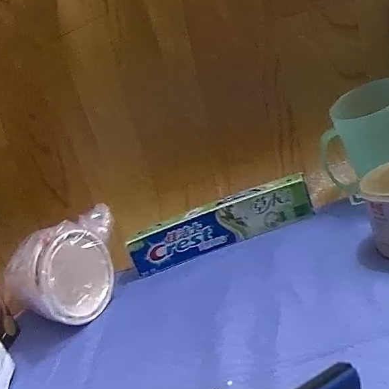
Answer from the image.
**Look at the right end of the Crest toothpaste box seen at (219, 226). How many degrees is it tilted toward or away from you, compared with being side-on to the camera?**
13 degrees toward.

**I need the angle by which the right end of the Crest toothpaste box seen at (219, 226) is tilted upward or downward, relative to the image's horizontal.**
21 degrees up.

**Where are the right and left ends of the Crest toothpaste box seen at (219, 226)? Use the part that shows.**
(310, 192) and (130, 262)

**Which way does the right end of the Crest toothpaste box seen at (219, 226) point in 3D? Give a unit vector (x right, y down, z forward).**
(0.92, -0.32, -0.24)

